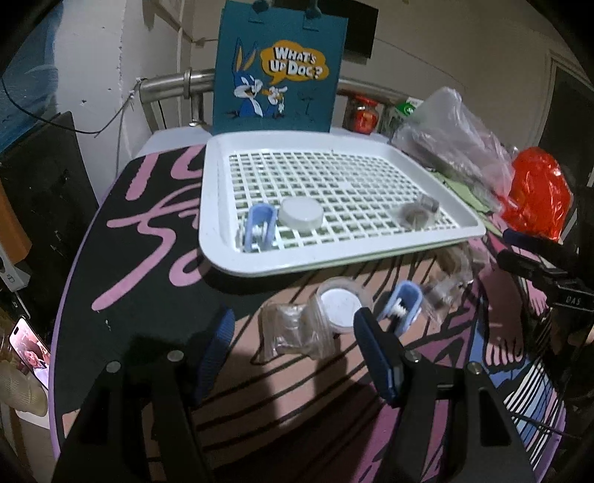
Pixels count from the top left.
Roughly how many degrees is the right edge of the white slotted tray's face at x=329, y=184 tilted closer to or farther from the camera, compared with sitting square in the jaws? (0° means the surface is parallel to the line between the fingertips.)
farther from the camera by 6°
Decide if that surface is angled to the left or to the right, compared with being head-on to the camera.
to the right
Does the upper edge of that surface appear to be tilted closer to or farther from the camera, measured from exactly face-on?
farther from the camera
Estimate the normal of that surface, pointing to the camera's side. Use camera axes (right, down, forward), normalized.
x=0.13, y=-0.72, z=-0.68
